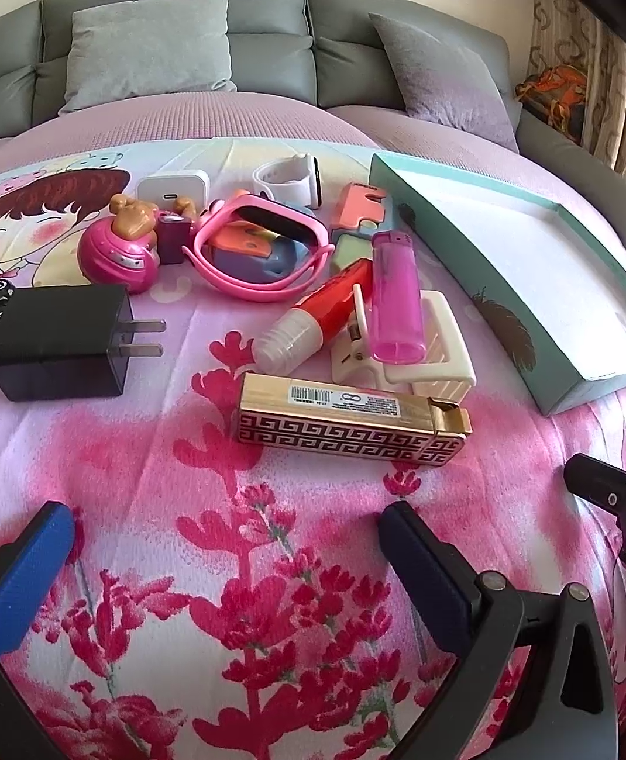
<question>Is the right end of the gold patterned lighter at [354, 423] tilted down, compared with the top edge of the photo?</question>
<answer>yep</answer>
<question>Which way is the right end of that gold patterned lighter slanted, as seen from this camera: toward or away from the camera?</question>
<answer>away from the camera</answer>
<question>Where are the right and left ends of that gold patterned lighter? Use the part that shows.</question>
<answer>[470, 442] and [237, 404]</answer>
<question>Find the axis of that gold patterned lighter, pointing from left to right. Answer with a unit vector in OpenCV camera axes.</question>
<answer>(0.98, 0.16, 0.13)</answer>
